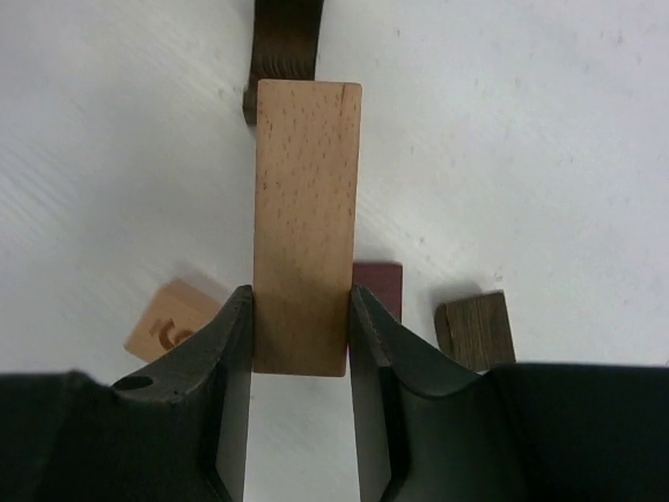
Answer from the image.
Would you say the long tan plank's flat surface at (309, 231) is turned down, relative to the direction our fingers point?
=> No.
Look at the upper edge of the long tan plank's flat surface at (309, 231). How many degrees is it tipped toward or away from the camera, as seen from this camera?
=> Toward by 10°.
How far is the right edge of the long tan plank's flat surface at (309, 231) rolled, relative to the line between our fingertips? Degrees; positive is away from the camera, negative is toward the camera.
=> 4
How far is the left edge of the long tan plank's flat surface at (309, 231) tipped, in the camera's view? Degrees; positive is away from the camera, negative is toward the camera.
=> -4
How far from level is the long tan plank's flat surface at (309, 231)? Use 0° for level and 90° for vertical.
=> 10°.
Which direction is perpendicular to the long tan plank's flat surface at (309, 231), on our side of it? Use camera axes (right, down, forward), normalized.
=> (0.12, 0.22, -0.97)
